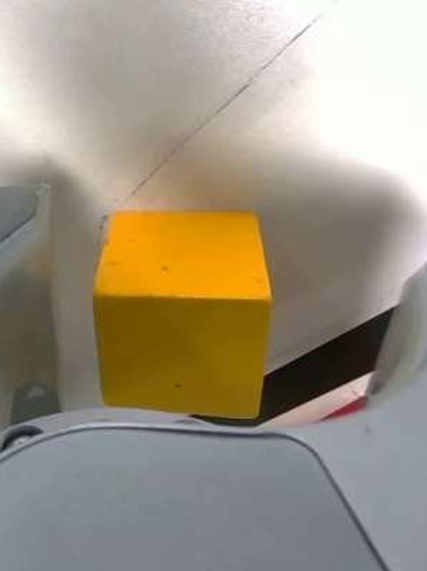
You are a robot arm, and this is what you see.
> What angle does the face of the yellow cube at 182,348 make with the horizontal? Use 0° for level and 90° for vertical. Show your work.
Normal (right, down, forward): x=0.04, y=0.56, z=-0.83
Up: x=0.02, y=0.60, z=-0.80
Result: 3°
